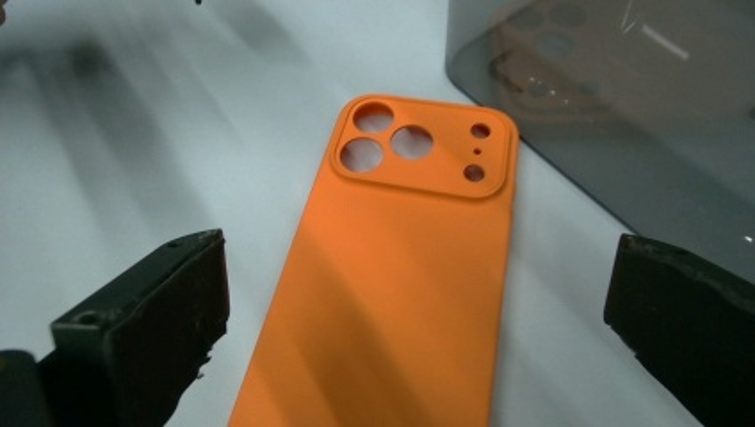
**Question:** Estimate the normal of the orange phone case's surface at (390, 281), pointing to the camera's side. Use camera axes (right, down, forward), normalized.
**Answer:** [-0.09, -0.43, -0.90]

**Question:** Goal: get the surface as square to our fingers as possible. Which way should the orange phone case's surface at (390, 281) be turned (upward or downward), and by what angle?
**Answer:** Turn it downward by 44°

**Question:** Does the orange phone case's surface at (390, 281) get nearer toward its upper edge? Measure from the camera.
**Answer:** No

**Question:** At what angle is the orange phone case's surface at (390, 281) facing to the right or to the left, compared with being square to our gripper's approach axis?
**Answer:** To the left by 8°

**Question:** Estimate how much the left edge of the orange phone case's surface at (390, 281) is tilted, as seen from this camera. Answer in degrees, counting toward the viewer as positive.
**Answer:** -3

